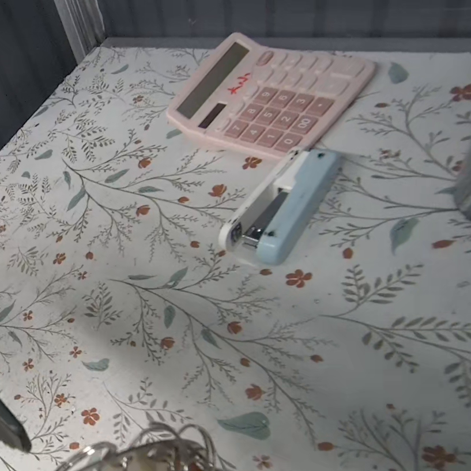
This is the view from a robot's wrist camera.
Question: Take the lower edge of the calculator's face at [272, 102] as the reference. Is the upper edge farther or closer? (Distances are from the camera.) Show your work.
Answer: Normal (right, down, forward): x=0.00, y=-0.58, z=-0.82
Result: farther

